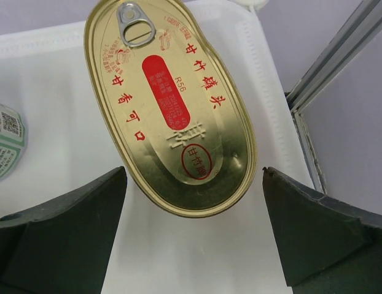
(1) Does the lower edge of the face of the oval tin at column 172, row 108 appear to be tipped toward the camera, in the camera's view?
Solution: Yes.
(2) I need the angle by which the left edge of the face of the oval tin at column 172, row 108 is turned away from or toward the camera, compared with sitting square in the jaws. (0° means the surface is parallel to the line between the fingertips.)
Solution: 3° away.
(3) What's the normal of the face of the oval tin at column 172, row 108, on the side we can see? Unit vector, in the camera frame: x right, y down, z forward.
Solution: [-0.07, -0.23, -0.97]
